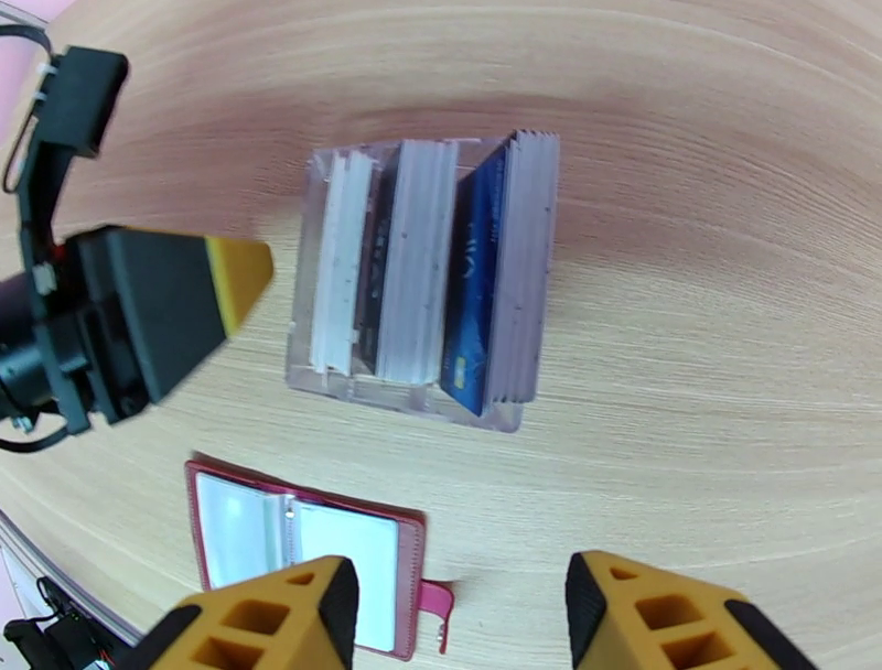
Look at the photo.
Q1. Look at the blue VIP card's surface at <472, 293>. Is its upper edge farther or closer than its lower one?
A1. Farther

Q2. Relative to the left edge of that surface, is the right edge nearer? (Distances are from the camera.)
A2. Yes

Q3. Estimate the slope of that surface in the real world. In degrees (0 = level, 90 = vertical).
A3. 56°

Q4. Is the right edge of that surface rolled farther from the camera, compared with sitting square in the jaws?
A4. No

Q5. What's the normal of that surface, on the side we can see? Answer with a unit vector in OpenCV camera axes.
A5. (-0.91, -0.08, -0.40)

